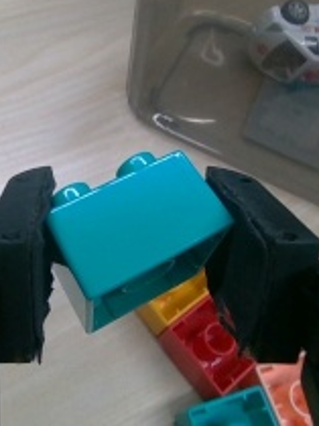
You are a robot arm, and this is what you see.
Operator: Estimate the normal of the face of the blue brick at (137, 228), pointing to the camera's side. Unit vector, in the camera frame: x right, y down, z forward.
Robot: [0.14, -0.36, -0.92]
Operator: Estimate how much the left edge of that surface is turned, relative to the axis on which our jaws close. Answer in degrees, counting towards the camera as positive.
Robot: 0
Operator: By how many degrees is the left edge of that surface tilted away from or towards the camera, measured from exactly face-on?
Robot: Towards the camera by 6 degrees
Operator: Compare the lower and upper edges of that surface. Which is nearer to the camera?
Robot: The lower edge
